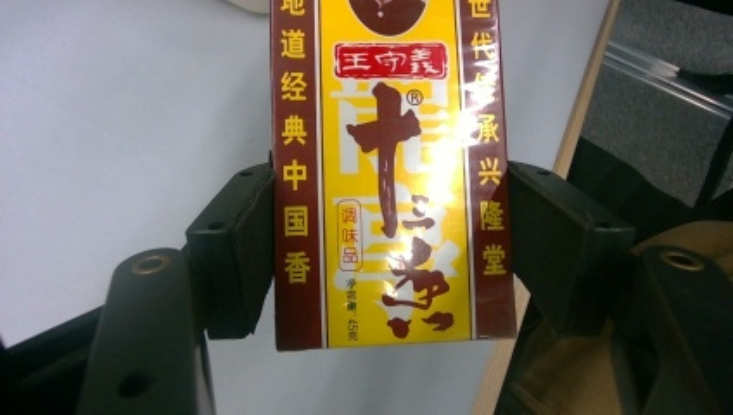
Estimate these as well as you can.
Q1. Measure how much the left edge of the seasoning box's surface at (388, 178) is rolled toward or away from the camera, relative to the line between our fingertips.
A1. Toward the camera by 5 degrees

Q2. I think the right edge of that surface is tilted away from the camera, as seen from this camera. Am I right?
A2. Yep

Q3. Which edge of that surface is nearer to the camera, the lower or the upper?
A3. The lower edge

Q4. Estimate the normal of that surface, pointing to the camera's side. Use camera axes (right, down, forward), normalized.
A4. x=0.09, y=-0.07, z=-0.99

